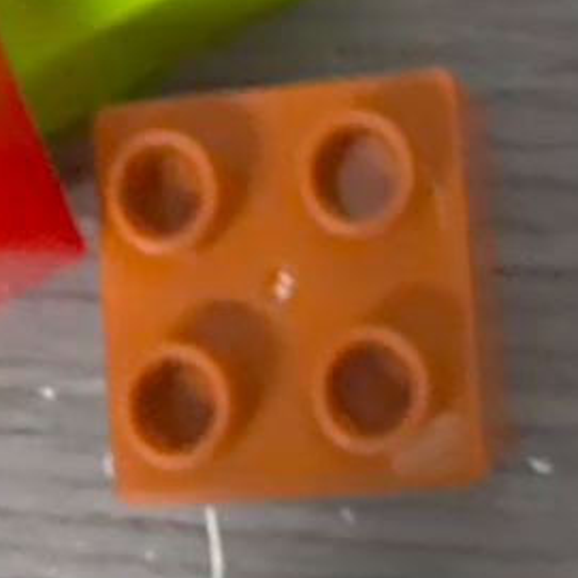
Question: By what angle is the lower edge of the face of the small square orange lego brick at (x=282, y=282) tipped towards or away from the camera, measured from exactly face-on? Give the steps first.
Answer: Normal (right, down, forward): (-0.22, -0.03, -0.97)
Result: Towards by 2°.

